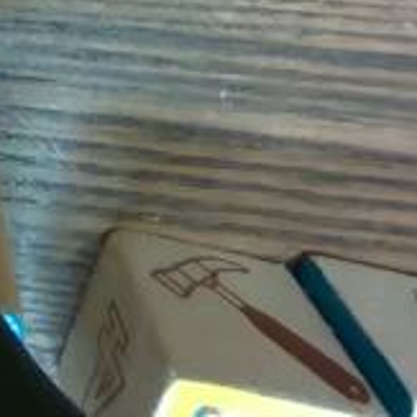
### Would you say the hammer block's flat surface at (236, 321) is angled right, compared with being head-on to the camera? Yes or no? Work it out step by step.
Normal (right, down, forward): x=0.33, y=-0.84, z=-0.43
Result: yes

